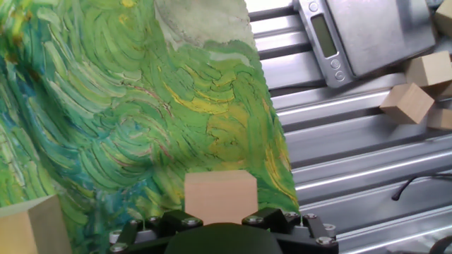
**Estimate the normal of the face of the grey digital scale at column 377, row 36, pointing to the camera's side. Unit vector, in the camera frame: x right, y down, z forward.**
x=0.11, y=0.01, z=-0.99

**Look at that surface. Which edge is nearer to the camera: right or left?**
Left

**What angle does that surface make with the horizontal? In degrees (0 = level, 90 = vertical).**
1 degree

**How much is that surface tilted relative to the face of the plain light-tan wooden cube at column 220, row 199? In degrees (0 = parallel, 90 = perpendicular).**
2 degrees

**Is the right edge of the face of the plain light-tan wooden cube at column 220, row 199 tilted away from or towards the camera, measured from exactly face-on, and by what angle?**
Away by 5 degrees

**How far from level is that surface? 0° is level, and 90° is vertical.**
2 degrees

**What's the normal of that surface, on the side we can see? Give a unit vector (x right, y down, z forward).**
x=0.09, y=-0.02, z=-1.00

